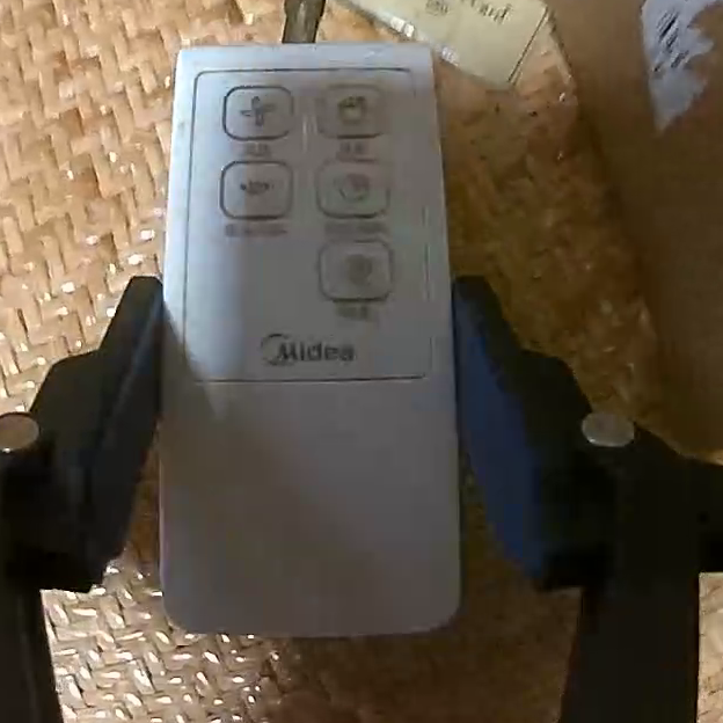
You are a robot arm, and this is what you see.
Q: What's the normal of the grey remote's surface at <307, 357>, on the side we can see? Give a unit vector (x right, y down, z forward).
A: x=0.09, y=-0.05, z=-0.99
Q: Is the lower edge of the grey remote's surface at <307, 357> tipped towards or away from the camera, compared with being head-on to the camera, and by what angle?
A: Towards by 3 degrees.
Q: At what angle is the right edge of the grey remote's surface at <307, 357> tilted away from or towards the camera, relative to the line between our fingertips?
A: 0 degrees.
